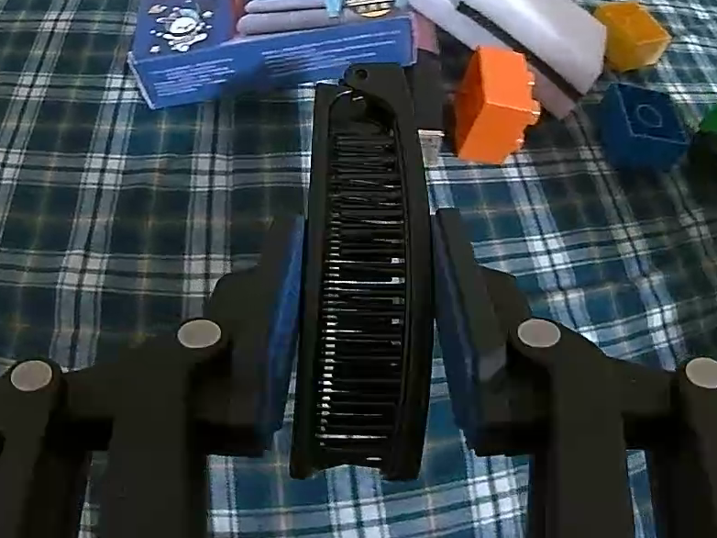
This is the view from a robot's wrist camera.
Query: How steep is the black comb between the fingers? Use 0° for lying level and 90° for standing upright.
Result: 4°
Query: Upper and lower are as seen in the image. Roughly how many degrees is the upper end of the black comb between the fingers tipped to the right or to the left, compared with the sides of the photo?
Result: 1° to the left
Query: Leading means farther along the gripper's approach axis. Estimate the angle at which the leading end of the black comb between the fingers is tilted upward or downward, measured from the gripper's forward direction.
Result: 32° upward
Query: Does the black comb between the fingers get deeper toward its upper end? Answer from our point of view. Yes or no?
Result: Yes
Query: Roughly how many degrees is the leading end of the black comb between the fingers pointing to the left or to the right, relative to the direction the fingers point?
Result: 1° to the left
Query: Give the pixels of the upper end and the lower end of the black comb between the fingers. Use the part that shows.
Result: column 361, row 64 and column 369, row 480
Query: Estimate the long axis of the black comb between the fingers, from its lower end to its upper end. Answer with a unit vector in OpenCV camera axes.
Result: [-0.01, -0.92, 0.39]
